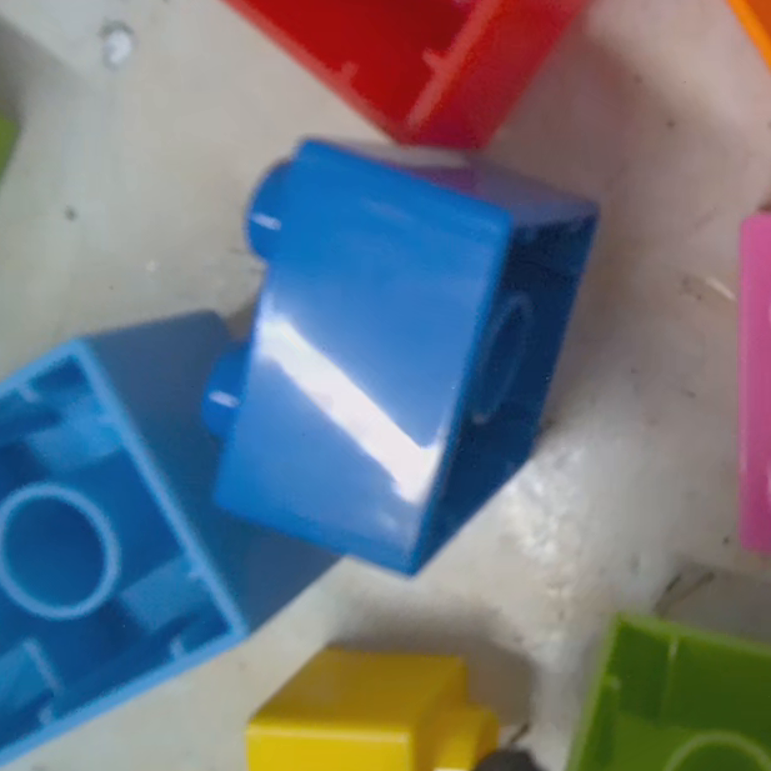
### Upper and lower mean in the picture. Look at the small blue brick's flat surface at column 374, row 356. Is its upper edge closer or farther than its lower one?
closer

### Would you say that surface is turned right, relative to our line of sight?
no

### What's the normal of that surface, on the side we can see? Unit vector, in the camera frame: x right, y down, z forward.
x=-0.45, y=0.21, z=-0.87

